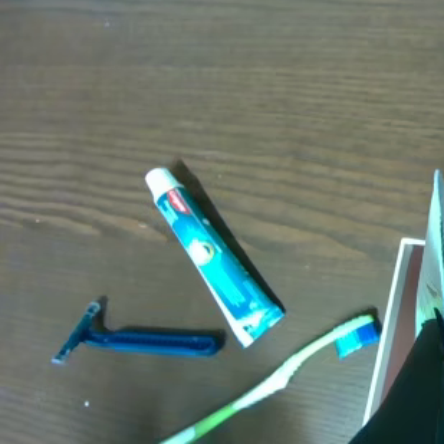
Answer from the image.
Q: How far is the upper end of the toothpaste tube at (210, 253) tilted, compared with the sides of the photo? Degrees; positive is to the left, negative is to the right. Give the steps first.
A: Ends: upper (152, 169); lower (265, 333)
Result: 34
